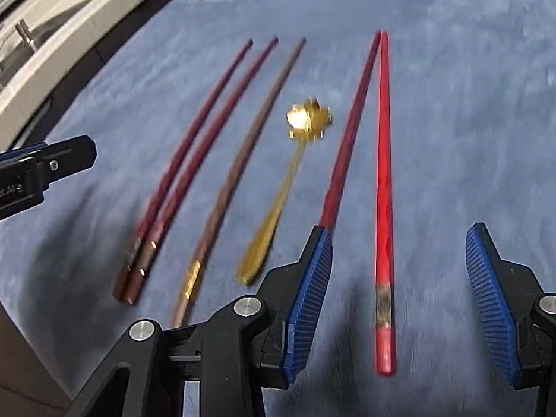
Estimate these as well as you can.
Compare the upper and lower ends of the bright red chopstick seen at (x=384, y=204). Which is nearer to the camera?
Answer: lower
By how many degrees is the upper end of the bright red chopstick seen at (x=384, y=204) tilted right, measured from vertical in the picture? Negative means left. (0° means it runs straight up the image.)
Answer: 0
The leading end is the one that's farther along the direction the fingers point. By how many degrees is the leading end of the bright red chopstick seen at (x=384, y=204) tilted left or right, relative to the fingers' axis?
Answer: 2 degrees left
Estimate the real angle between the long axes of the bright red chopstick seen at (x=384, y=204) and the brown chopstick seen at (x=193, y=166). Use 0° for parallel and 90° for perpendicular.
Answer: 12 degrees
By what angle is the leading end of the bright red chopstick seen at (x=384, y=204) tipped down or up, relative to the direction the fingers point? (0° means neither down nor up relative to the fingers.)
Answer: 33 degrees up
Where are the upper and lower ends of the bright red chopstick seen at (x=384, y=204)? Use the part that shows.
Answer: (x=384, y=31) and (x=385, y=375)
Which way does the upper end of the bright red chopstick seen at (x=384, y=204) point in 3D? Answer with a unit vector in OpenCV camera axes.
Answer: [0.17, -0.84, 0.51]
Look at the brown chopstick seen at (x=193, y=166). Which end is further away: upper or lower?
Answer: upper
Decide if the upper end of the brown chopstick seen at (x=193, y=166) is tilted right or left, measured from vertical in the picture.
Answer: right
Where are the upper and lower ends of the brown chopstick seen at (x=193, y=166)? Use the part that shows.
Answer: (x=276, y=37) and (x=128, y=303)
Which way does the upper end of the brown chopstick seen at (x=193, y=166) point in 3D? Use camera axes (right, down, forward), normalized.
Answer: [0.35, -0.84, 0.40]
